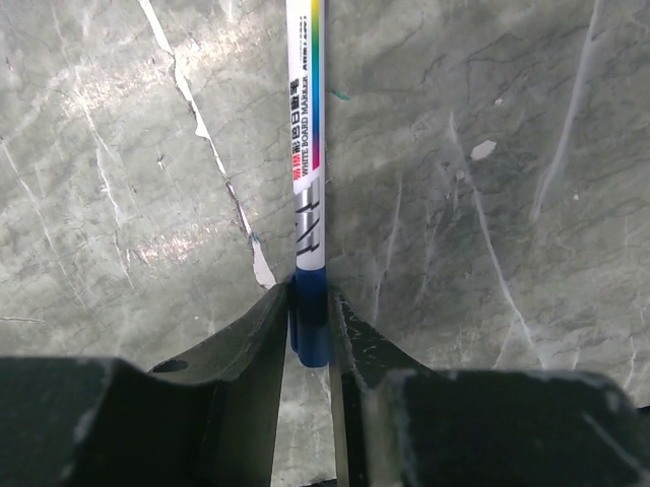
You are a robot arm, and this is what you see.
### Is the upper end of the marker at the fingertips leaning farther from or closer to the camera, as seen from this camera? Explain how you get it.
Ends: upper (x=303, y=0); lower (x=312, y=367)
Axis, lower to upper (right, down, forward): [-0.01, -0.94, -0.35]
Result: closer to the camera

